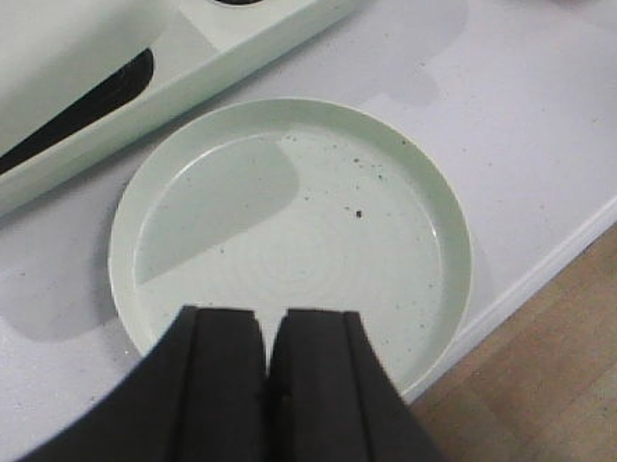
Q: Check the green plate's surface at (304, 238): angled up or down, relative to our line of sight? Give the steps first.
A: Normal (right, down, forward): x=0.06, y=-0.45, z=-0.89
Result: Up.
